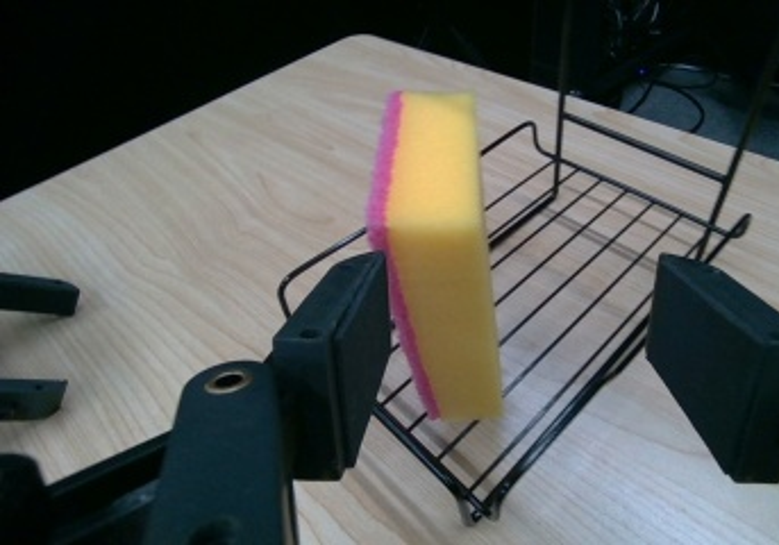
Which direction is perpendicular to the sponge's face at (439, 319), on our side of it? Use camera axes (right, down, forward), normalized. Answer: [-0.13, 0.74, -0.66]
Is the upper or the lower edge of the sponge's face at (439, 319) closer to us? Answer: upper
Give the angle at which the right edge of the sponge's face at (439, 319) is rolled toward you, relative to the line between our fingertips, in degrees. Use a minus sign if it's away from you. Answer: 1
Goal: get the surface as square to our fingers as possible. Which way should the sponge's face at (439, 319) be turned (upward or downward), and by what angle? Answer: turn it up by 30 degrees
